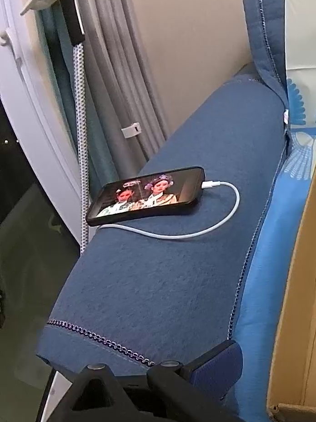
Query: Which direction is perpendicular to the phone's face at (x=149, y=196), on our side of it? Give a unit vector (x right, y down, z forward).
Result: (-0.34, -0.75, -0.56)
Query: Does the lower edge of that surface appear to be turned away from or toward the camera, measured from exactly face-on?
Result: toward
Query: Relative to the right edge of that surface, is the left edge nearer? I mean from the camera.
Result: no
